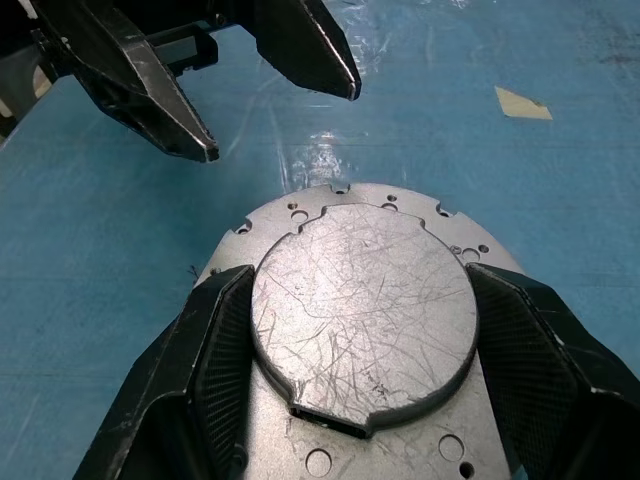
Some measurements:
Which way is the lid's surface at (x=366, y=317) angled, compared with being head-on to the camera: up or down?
Up

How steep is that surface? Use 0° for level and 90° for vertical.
2°

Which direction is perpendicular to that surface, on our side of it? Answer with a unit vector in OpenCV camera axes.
[-0.01, -0.63, -0.77]

